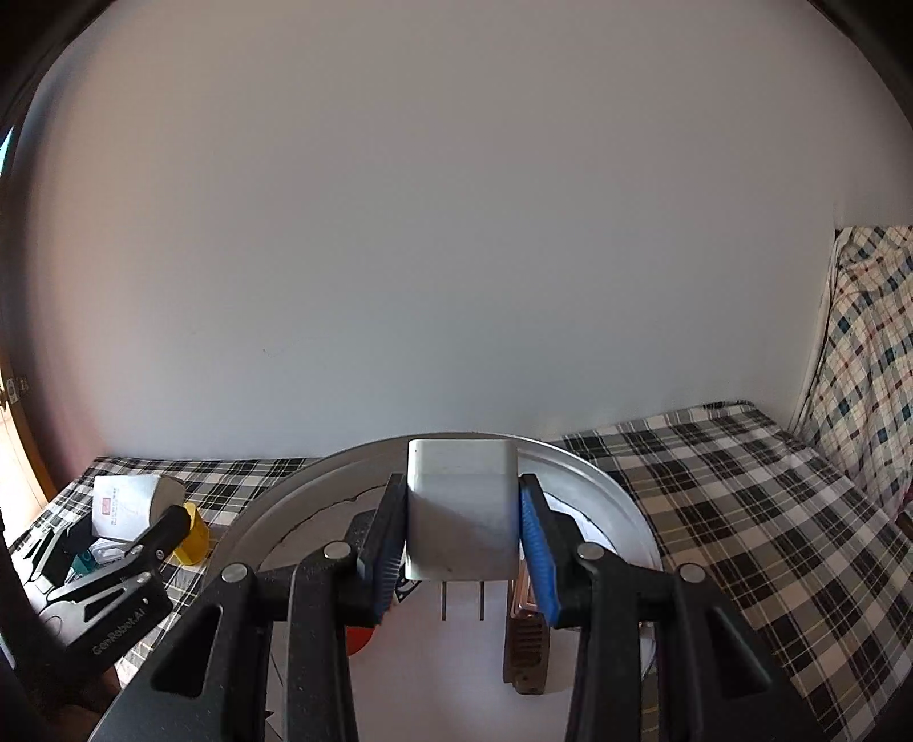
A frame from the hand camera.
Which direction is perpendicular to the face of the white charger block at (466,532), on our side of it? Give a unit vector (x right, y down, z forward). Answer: [-0.02, -0.21, -0.98]
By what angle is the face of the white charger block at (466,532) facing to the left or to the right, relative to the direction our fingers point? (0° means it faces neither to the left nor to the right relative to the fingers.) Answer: 1 degree to the left
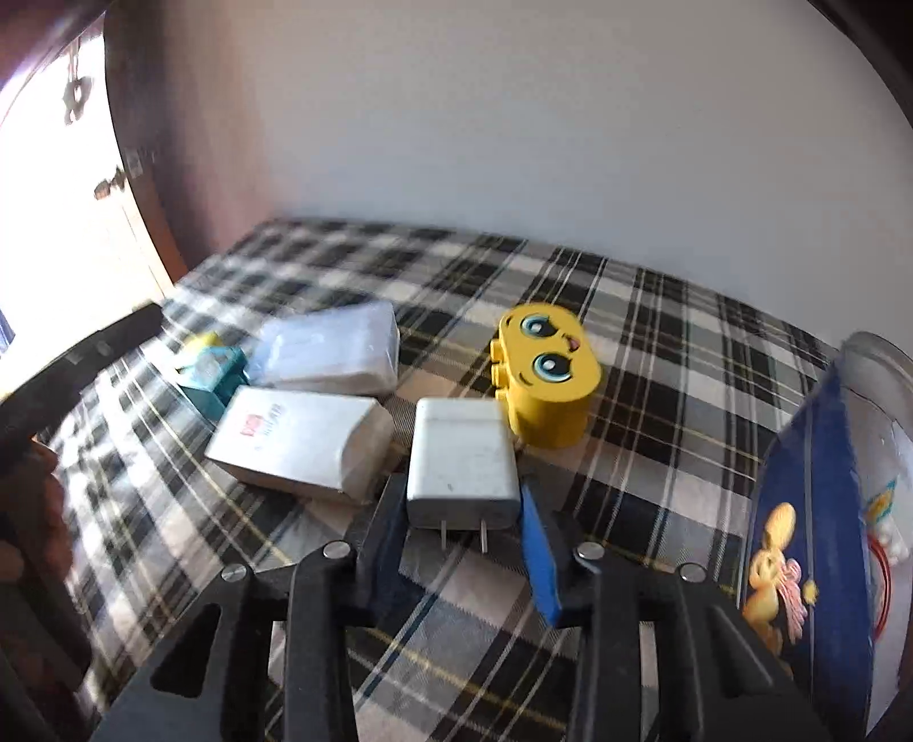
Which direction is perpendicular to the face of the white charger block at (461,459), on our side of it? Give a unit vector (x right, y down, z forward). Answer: [0.03, -0.78, -0.63]
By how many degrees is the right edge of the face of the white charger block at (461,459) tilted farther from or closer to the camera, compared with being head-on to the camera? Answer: 3 degrees farther from the camera
